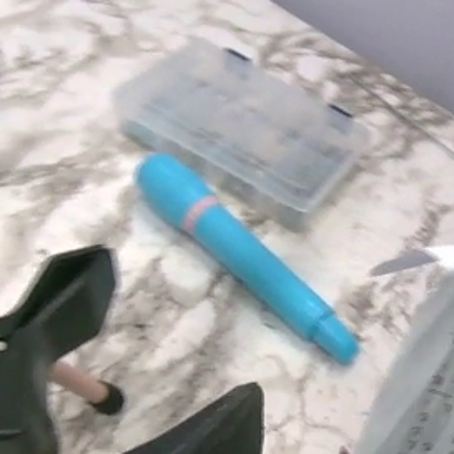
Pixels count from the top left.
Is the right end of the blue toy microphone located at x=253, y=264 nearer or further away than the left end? nearer
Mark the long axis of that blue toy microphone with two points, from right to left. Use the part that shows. x=354, y=357 and x=142, y=161
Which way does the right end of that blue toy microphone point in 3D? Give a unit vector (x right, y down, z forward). (0.67, 0.63, -0.41)
